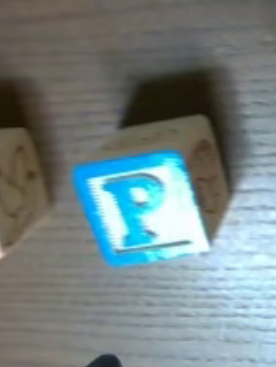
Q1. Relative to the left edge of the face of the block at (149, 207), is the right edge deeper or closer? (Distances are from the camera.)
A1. closer

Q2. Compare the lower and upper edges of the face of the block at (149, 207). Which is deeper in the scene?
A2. lower

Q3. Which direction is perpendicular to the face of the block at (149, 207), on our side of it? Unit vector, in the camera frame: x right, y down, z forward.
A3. (-0.30, 0.38, -0.87)

